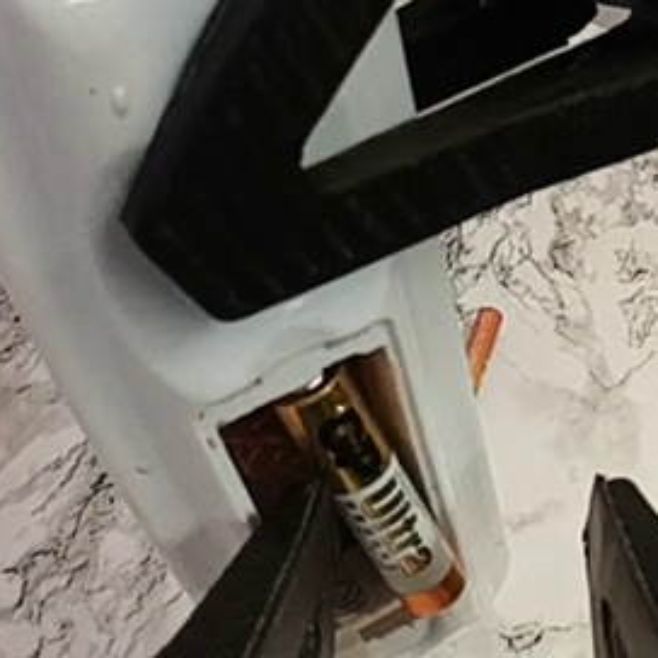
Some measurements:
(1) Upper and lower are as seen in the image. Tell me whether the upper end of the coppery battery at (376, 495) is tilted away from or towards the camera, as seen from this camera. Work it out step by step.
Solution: Ends: upper (313, 380); lower (443, 609)
Axis, lower to upper (right, down, forward): [-0.36, -0.77, -0.52]
Result: towards the camera
